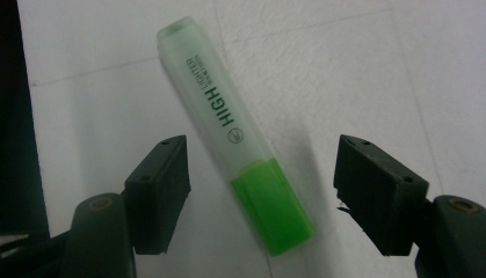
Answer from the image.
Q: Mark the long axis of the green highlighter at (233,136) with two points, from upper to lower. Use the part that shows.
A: (173,24) and (292,247)
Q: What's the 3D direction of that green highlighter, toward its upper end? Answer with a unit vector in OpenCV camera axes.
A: [-0.47, -0.88, 0.06]
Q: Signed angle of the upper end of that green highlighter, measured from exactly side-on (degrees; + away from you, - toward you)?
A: 6
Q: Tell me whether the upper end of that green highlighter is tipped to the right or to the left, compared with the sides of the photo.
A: Left
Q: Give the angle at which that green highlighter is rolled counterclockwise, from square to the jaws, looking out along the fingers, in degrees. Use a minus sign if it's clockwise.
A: 30
